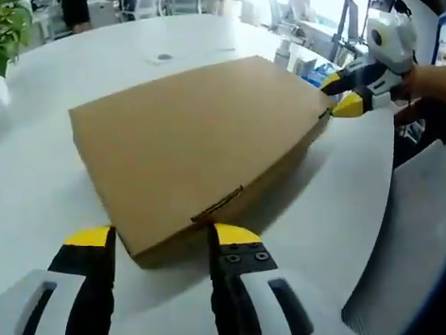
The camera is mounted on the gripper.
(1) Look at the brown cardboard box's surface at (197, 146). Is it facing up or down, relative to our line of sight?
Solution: Up
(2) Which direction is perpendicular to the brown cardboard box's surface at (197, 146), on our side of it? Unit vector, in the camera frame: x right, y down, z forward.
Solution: (0.20, -0.60, -0.77)
